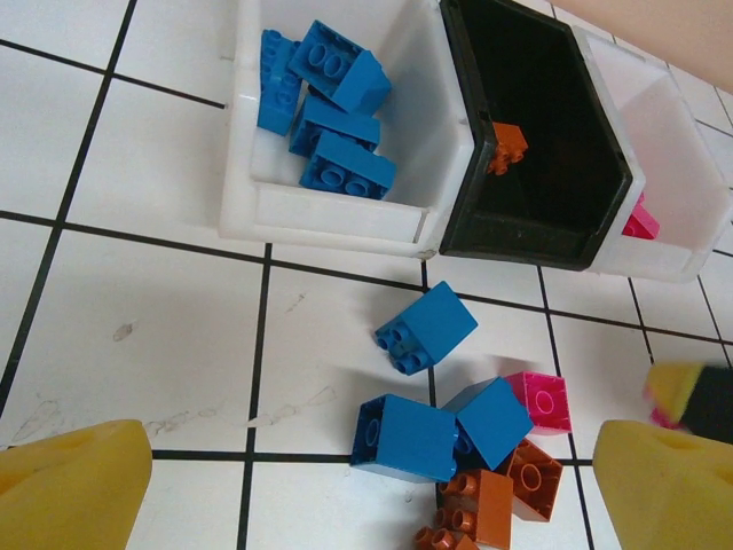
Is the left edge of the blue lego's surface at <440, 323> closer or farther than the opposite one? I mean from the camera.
closer

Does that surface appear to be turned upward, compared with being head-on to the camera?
yes

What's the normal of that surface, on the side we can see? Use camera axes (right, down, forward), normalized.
x=0.39, y=-0.39, z=-0.83

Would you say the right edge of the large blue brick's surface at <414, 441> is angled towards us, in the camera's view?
no

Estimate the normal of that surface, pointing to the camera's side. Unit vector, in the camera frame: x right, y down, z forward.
x=0.40, y=-0.38, z=-0.83

